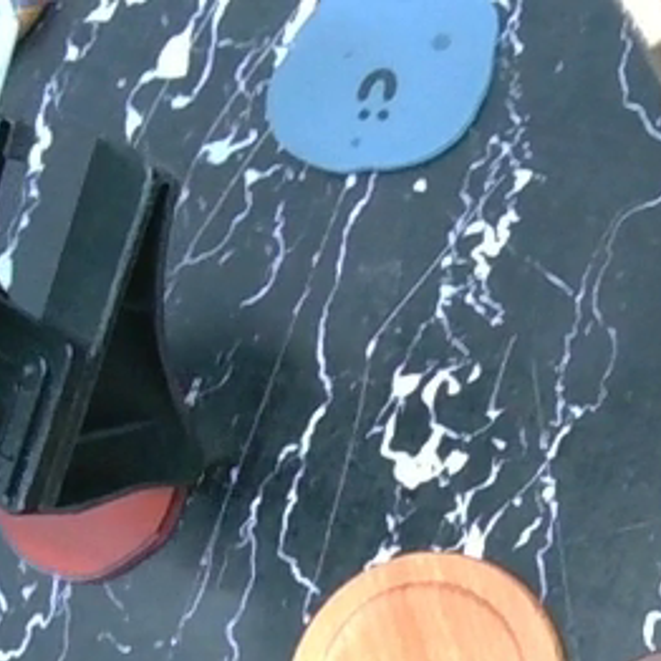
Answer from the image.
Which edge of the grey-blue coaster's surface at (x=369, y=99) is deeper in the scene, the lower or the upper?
Upper

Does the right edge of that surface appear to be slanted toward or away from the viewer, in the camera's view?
Toward

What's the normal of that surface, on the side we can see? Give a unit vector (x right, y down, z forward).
x=-0.45, y=-0.42, z=-0.79

